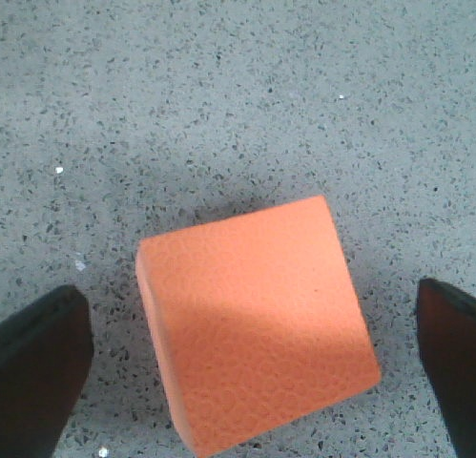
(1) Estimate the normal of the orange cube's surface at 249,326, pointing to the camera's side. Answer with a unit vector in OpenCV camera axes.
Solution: x=0.22, y=-0.24, z=-0.94
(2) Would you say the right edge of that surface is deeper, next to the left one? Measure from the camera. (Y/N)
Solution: Y
